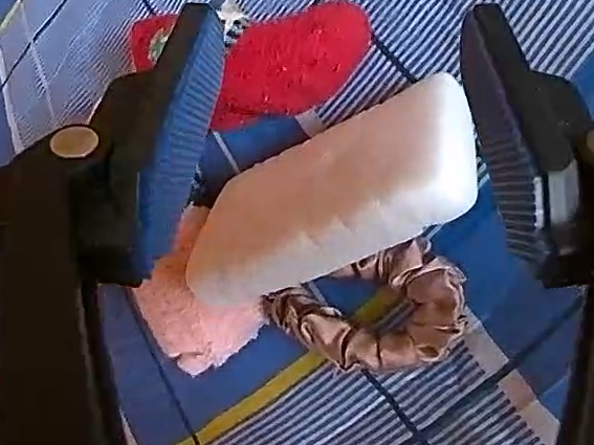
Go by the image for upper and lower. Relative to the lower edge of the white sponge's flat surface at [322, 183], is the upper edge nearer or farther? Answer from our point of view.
Farther.

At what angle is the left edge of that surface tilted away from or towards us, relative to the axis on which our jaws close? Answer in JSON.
{"direction": "away", "degrees": 38}

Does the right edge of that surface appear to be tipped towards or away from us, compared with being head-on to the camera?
Towards.

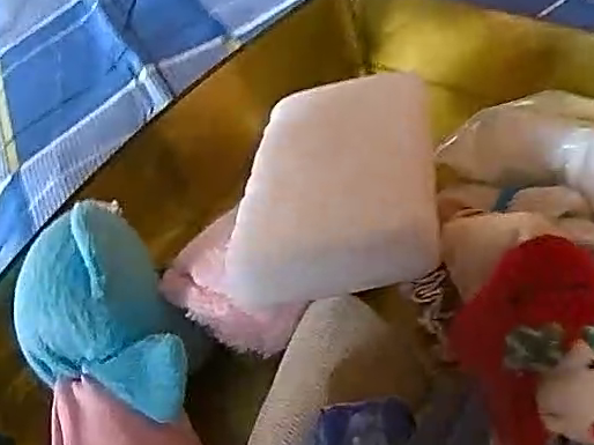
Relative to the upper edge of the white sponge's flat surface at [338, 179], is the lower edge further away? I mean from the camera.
No.

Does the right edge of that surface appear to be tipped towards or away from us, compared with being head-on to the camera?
Towards.

